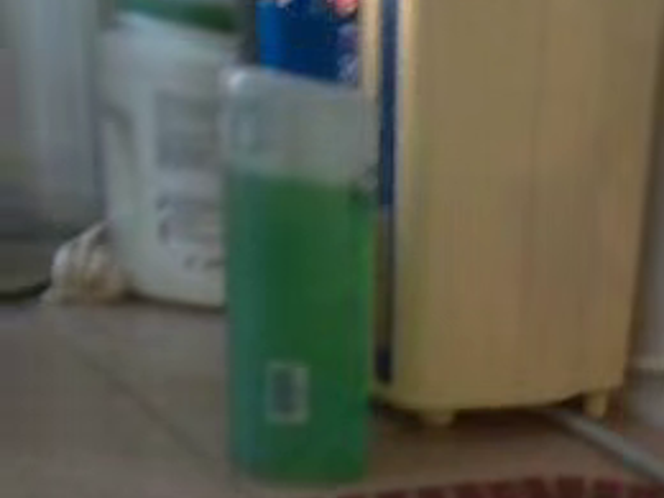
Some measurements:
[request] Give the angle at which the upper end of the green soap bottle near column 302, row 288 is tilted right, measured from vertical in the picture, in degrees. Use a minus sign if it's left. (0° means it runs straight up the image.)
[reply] -1
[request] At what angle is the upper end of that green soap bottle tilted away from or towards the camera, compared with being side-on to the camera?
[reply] 8° towards.
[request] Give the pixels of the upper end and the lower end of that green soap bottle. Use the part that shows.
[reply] column 300, row 76 and column 303, row 483
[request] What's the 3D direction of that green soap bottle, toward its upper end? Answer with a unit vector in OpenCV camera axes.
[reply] [0.06, -0.99, -0.11]
